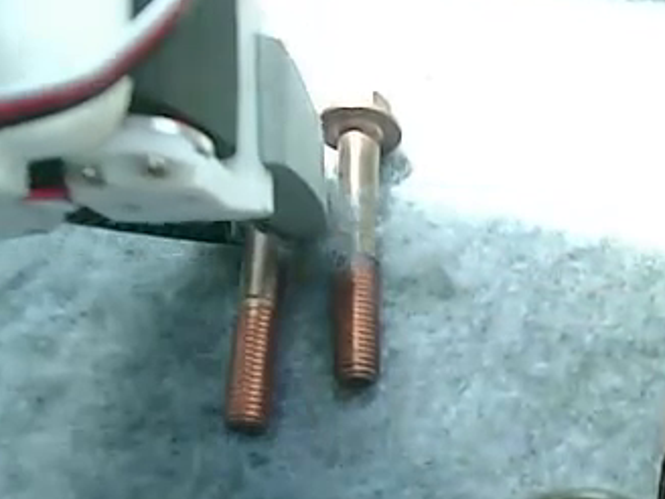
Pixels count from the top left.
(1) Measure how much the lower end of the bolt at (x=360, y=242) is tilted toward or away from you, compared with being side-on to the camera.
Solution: 30° toward
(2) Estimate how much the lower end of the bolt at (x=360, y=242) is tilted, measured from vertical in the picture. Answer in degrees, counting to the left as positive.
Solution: 2
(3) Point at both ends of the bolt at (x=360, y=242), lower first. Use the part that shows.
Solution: (x=354, y=384) and (x=365, y=92)
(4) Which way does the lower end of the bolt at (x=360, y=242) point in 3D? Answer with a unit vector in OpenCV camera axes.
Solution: x=-0.06, y=0.88, z=-0.48
